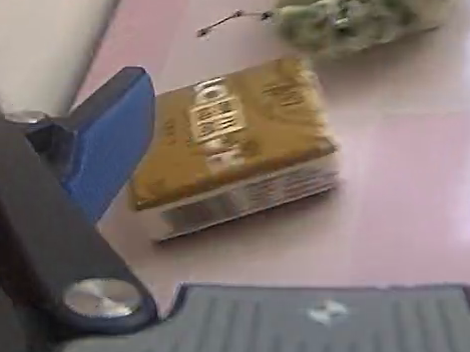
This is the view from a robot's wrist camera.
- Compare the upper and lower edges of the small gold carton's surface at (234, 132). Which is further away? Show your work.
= Normal (right, down, forward): x=-0.24, y=-0.57, z=-0.78
Result: the upper edge
